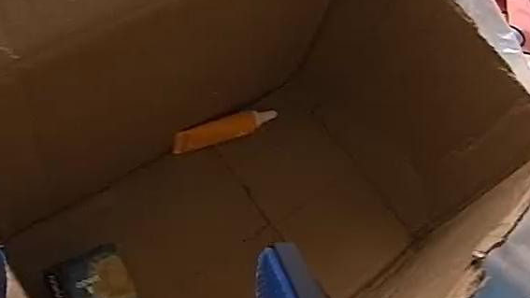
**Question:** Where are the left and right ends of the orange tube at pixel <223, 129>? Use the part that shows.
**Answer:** <170, 146> and <276, 113>

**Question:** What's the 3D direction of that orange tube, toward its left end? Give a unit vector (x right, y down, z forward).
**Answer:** x=-0.85, y=0.28, z=-0.44

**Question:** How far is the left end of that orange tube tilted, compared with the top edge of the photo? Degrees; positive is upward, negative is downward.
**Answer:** -17

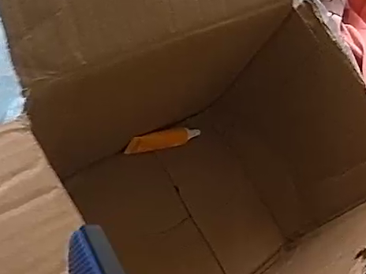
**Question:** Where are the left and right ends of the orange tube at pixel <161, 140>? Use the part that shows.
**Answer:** <122, 149> and <200, 131>

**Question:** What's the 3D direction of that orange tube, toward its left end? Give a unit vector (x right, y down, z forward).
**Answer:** x=-0.80, y=0.18, z=-0.57

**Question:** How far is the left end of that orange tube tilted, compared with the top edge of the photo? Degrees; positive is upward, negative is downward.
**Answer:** -13

